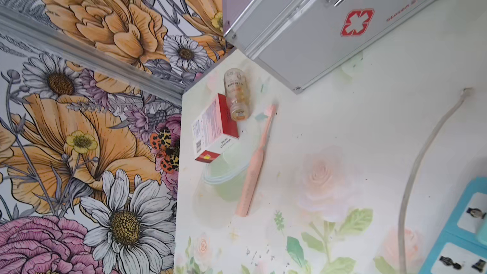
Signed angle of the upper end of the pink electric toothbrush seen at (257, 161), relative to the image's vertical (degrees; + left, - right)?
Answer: -17
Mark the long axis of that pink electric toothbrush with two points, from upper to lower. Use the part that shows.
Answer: (275, 101) and (241, 216)
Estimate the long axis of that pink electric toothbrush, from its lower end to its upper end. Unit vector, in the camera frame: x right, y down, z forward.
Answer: x=0.31, y=-0.95, z=0.10
